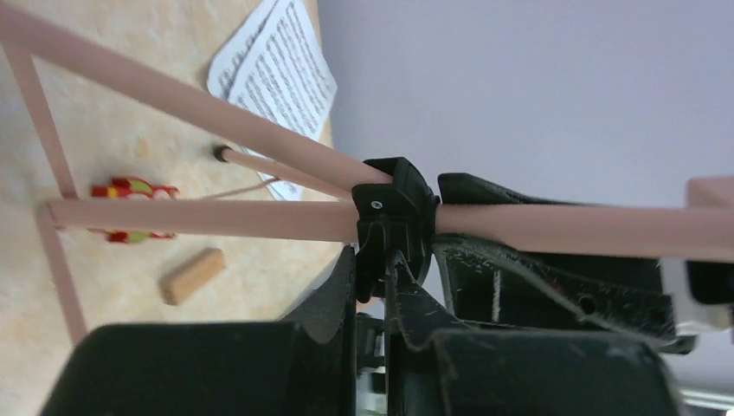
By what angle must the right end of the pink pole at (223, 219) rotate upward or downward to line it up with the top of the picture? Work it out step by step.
Ends: right (357, 223); left (47, 213)
Result: turn it up by 2 degrees
